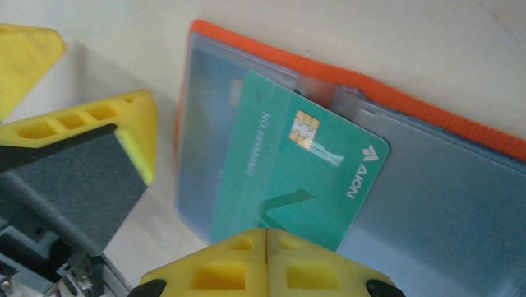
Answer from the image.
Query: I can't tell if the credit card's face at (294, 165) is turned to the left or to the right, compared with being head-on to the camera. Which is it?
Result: To the left.
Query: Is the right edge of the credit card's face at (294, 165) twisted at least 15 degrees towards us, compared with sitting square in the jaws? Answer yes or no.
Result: Yes.
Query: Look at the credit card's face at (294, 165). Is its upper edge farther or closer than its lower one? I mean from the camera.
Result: Closer.
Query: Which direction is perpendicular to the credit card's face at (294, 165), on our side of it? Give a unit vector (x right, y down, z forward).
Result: [-0.65, 0.26, -0.72]
